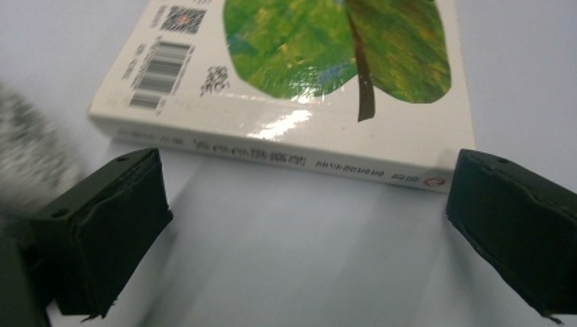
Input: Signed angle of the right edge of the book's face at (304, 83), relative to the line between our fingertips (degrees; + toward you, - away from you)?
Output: -2
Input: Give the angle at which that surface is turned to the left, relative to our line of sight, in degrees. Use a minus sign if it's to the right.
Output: -6
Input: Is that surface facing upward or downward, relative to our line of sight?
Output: up
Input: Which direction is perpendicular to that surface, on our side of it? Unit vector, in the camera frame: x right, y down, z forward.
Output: (0.03, -0.38, -0.92)
